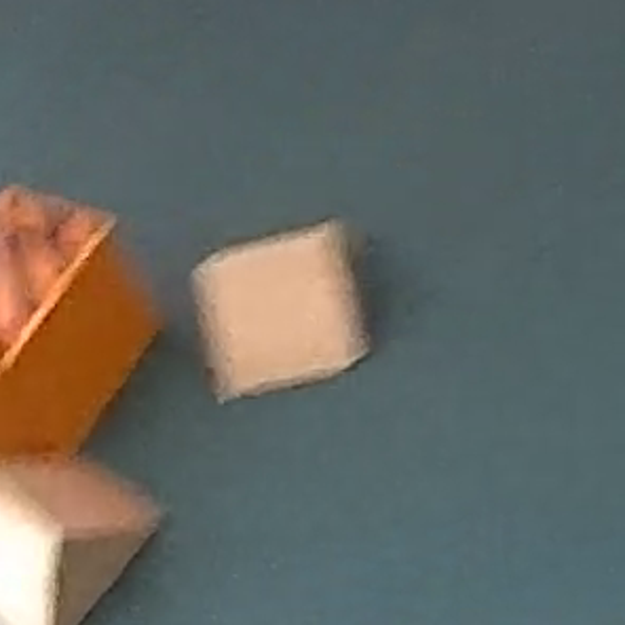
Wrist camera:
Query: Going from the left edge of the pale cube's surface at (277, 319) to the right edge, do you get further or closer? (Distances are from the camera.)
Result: closer
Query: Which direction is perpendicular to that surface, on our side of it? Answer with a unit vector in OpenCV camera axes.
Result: (-0.27, 0.07, -0.96)
